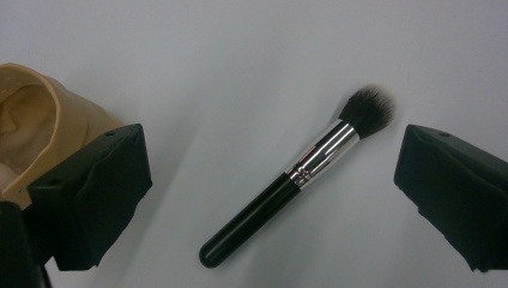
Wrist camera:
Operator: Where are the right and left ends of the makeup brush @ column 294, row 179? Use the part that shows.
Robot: column 388, row 93 and column 202, row 263
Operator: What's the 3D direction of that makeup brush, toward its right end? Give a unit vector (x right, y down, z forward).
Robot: [0.74, -0.67, -0.01]
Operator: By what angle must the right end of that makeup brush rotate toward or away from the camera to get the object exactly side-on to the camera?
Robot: Turn it 1° toward the camera
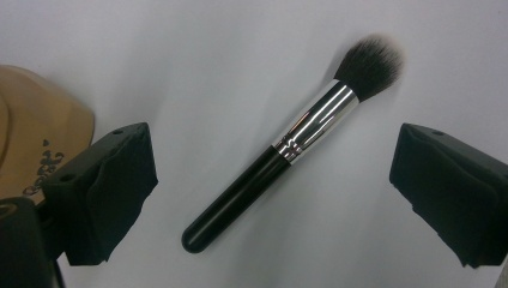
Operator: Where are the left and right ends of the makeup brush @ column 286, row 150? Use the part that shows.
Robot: column 185, row 248 and column 394, row 44
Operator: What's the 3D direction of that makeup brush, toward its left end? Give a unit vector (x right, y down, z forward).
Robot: [-0.70, 0.70, 0.10]
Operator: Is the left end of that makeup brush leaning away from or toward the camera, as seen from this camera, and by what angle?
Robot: 2° away from the camera
